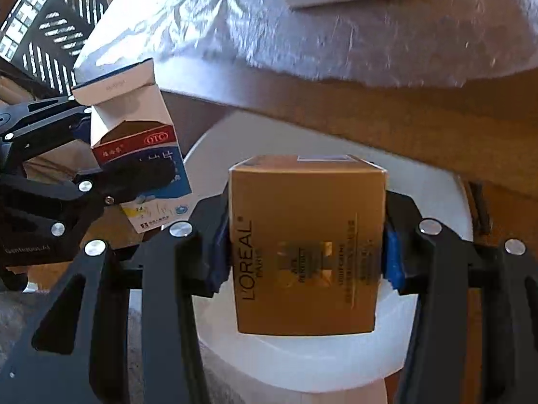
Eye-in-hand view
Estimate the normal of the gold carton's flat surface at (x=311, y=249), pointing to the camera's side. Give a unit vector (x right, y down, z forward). x=-0.11, y=0.15, z=-0.98
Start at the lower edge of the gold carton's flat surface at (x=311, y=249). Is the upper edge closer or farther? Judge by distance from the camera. Closer.
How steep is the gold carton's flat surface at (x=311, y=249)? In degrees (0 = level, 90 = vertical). 25 degrees.
